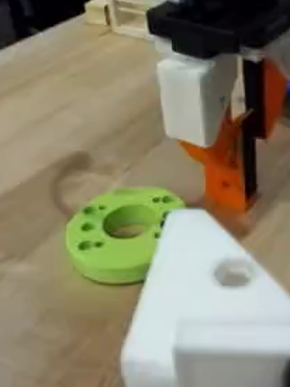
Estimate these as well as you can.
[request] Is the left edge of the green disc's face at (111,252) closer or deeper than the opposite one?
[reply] deeper
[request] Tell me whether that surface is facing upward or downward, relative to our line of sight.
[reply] up
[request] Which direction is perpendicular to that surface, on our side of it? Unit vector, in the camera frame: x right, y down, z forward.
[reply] [-0.15, -0.77, -0.62]
